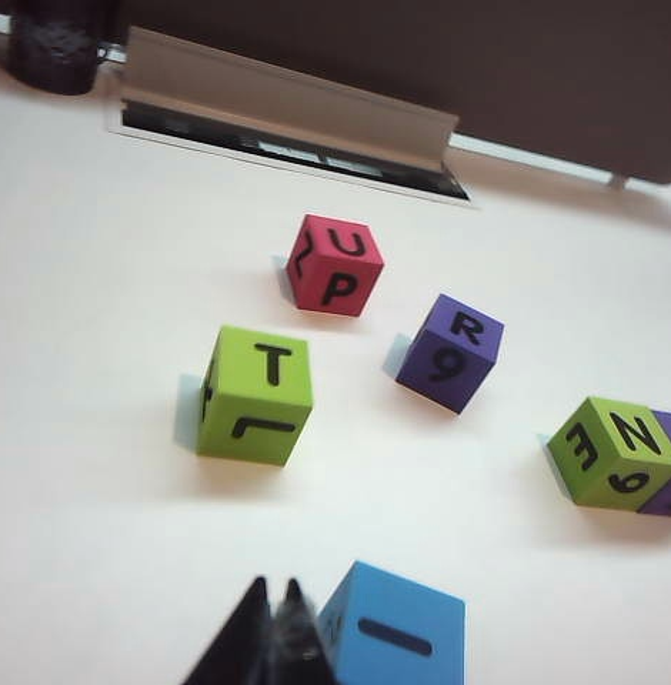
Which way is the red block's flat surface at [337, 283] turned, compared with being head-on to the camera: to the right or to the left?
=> Right.
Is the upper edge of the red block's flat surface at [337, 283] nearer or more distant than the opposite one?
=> Nearer.
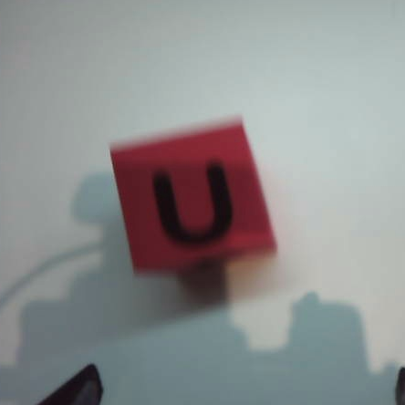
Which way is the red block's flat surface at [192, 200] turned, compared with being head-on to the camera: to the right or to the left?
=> Left.
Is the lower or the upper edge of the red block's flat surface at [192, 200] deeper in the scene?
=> Upper.
